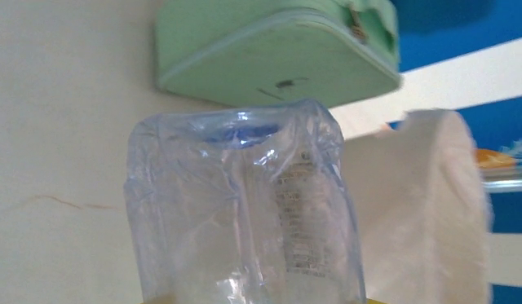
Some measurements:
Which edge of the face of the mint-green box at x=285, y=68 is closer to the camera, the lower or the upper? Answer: Upper.
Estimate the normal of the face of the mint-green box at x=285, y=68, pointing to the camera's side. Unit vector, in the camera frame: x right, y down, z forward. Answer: [0.04, 0.99, -0.16]
